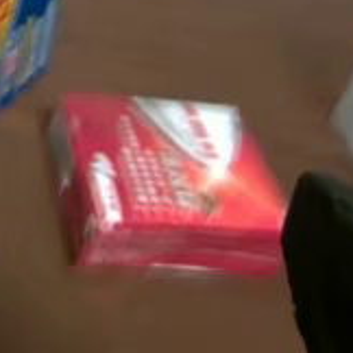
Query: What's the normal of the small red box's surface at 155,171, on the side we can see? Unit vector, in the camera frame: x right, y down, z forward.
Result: x=0.32, y=-0.65, z=-0.69
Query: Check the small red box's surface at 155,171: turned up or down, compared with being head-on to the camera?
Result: up
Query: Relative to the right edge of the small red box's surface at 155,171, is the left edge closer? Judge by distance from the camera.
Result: yes
